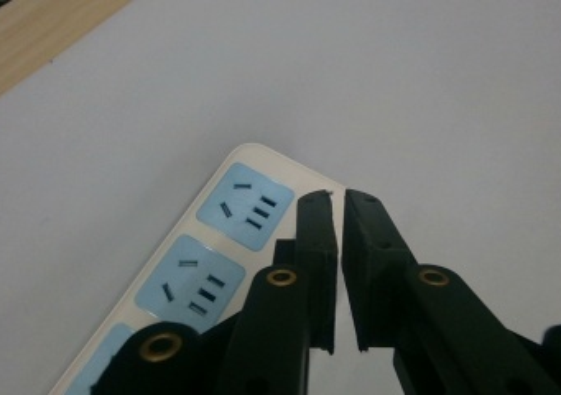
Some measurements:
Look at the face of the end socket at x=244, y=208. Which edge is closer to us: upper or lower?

Lower.

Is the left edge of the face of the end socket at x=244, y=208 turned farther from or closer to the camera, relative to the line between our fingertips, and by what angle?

4 degrees closer.

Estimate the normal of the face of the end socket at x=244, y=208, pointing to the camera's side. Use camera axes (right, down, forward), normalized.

(0.01, -0.43, -0.90)

